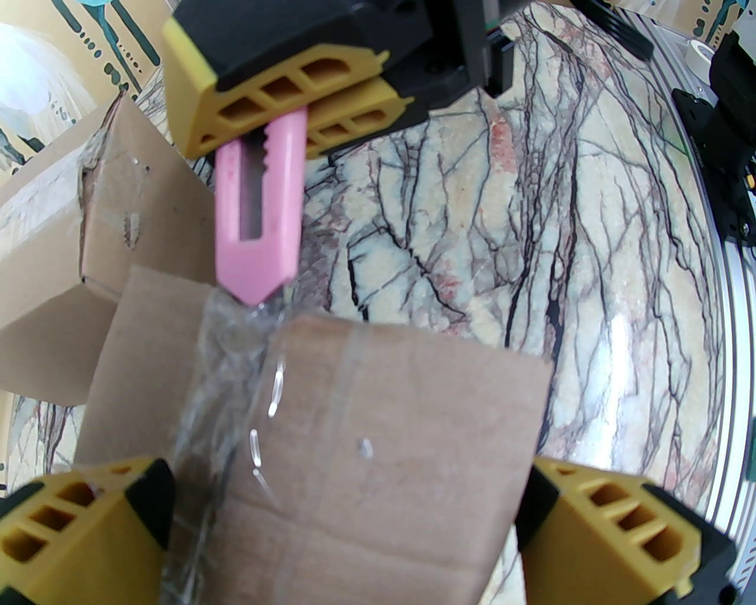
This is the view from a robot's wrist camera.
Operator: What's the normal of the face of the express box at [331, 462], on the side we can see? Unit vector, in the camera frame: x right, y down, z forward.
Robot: (-0.17, -0.37, -0.91)
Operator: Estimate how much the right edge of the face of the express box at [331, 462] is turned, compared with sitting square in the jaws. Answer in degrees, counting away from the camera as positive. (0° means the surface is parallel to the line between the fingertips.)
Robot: -17
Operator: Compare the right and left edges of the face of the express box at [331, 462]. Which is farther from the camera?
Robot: Left
